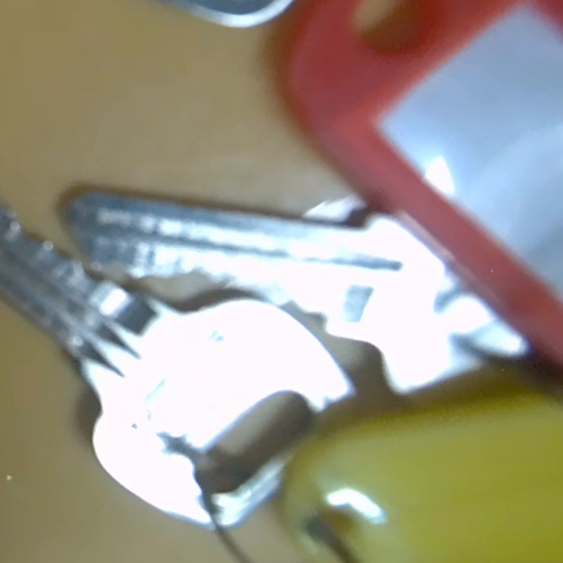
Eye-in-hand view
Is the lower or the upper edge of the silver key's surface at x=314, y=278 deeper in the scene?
Lower
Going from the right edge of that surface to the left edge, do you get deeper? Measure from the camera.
No
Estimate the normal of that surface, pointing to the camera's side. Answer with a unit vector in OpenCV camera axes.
x=0.38, y=0.39, z=-0.84
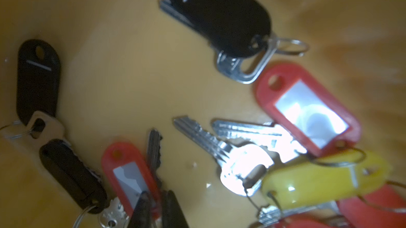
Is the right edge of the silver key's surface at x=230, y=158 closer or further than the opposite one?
Further
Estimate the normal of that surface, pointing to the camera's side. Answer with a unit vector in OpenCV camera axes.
x=0.10, y=0.28, z=-0.95
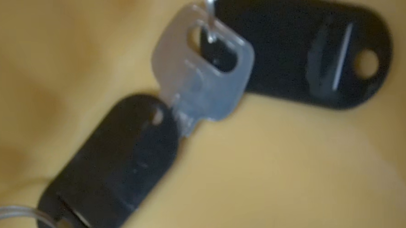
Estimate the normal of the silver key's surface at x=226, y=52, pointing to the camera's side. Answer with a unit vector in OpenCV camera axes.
x=-0.05, y=-0.20, z=-0.98
